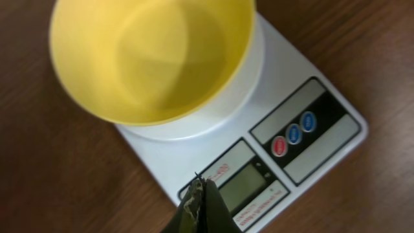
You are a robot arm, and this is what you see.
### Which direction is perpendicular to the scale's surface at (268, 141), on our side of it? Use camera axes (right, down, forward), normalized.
[-0.06, -0.07, -1.00]

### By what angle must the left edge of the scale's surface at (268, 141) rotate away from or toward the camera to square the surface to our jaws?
Turn it 3 degrees toward the camera.

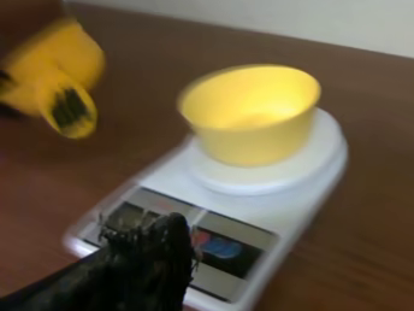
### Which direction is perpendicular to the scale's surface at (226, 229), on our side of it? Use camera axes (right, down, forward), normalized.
[-0.24, -0.75, -0.62]

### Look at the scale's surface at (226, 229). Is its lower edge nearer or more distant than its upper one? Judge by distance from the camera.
Nearer.

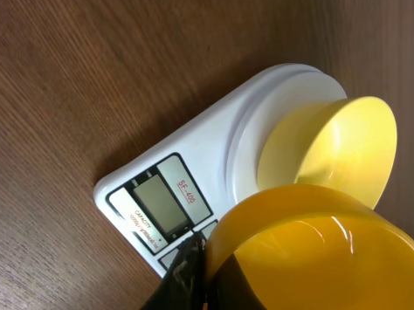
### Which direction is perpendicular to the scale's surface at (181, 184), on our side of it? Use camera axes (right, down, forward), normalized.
[0.43, 0.38, -0.82]

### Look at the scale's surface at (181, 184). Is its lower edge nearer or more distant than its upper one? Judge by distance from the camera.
More distant.

